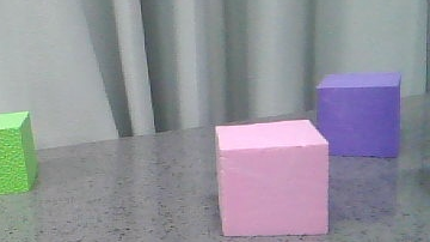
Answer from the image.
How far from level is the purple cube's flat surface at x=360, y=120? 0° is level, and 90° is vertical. 90°
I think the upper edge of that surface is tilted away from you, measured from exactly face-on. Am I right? no
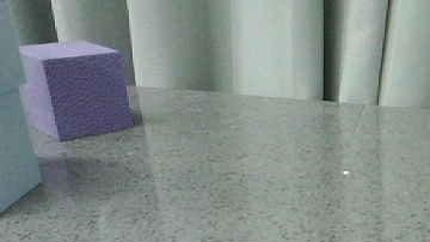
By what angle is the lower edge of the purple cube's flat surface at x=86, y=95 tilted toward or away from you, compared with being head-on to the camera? away by 9°
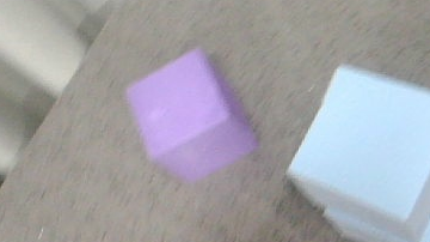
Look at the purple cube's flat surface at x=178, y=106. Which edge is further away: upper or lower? upper
